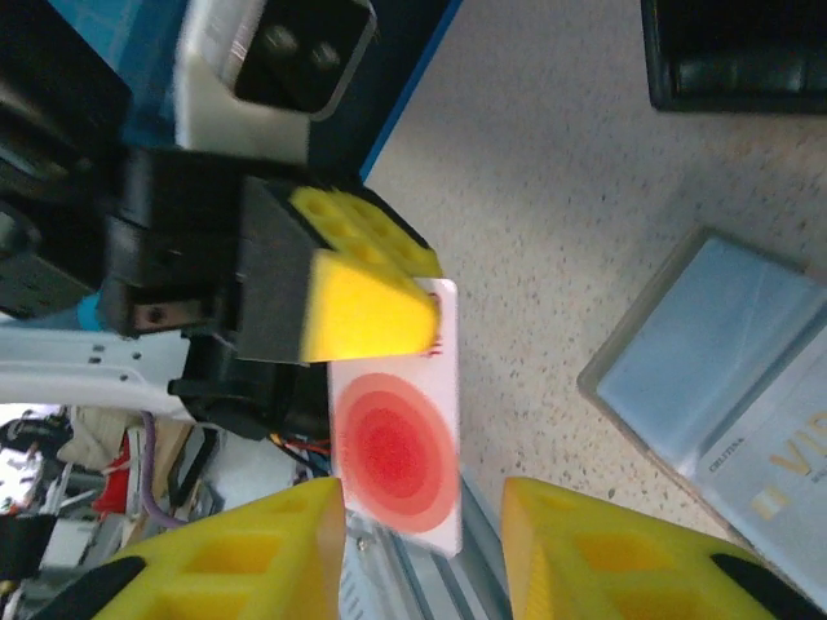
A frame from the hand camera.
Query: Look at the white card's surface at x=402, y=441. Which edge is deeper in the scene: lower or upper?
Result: the lower edge
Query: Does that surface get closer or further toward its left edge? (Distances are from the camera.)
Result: further
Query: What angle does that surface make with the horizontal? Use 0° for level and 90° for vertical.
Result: 30 degrees
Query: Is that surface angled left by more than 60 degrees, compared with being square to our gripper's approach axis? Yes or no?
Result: no
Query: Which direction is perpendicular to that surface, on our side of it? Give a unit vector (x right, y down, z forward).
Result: [-0.63, 0.10, -0.77]
